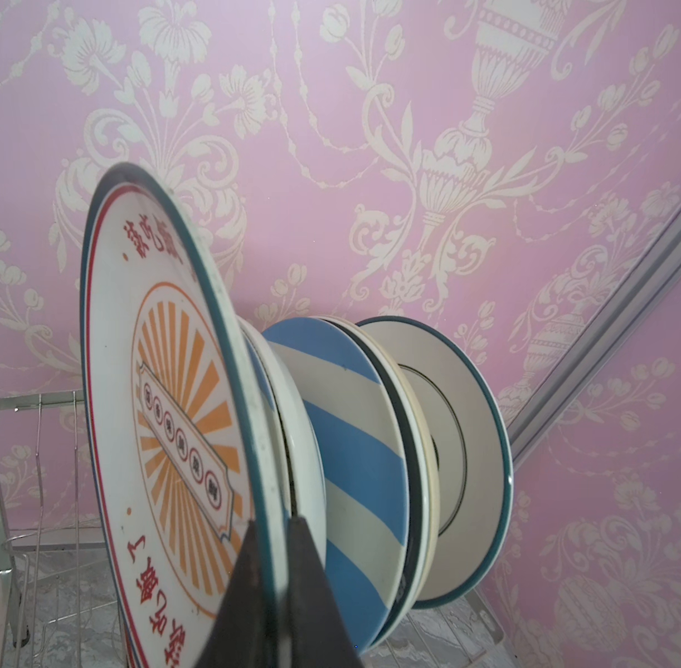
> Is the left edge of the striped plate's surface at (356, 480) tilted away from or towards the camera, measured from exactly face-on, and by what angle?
43 degrees away
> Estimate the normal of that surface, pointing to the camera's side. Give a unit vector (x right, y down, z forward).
[-0.70, -0.18, -0.69]
